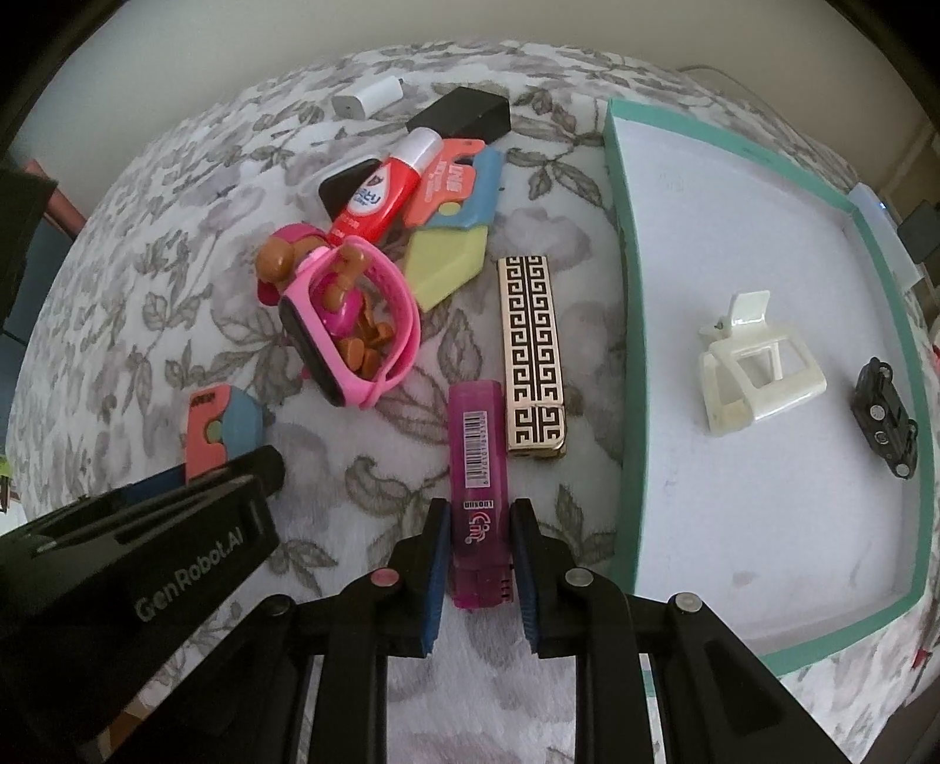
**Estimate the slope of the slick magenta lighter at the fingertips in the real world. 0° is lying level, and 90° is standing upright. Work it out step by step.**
Ends: upper (x=476, y=380); lower (x=481, y=610)
Axis, lower to upper (right, down, forward): (-0.02, -0.94, 0.34)
Up: (-0.11, -0.33, -0.94)
Result: 1°.

